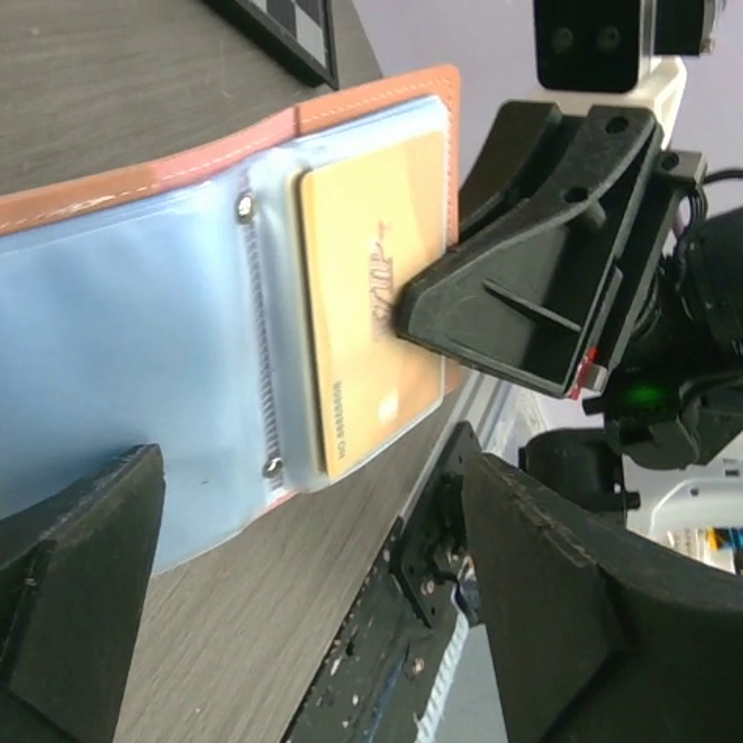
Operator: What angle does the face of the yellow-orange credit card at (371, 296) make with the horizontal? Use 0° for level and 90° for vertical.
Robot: 30°
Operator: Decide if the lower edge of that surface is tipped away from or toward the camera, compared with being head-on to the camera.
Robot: away
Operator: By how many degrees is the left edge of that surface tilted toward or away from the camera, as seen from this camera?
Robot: toward by 55°
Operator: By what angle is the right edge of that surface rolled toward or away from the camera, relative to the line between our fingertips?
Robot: away by 49°
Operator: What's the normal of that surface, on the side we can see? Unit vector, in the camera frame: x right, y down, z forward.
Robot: [0.80, 0.29, -0.53]
